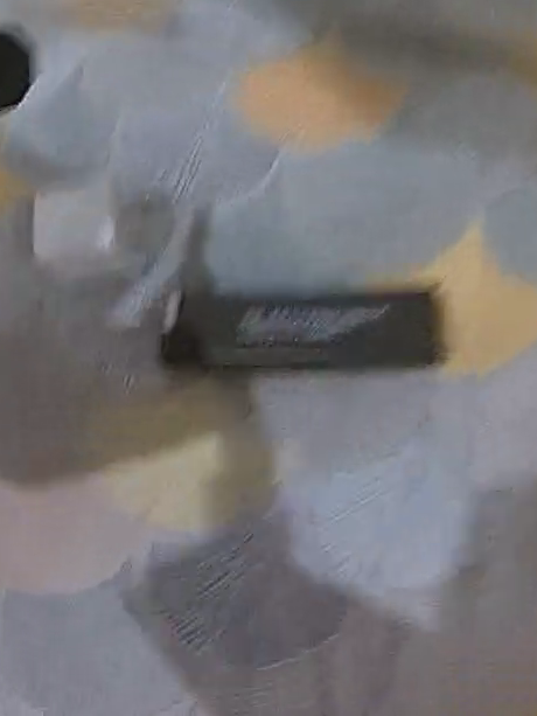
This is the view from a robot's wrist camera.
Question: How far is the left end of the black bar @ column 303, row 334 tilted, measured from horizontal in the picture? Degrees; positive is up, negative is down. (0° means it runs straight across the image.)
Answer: -1

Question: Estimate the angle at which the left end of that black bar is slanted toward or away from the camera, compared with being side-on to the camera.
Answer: away from the camera by 4°

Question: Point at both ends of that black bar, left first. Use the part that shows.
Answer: column 160, row 332 and column 445, row 327

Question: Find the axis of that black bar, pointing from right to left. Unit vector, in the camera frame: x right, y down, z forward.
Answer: x=-0.99, y=0.00, z=0.11

